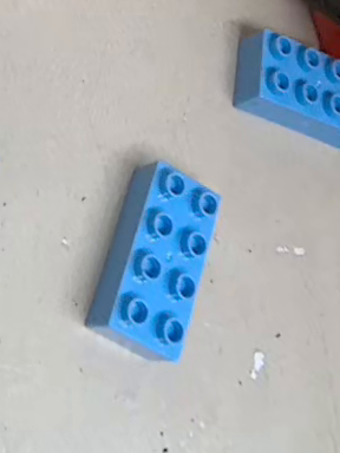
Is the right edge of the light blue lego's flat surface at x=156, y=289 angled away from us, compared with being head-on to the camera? Yes.
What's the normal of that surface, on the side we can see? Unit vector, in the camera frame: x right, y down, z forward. x=0.48, y=-0.15, z=-0.86
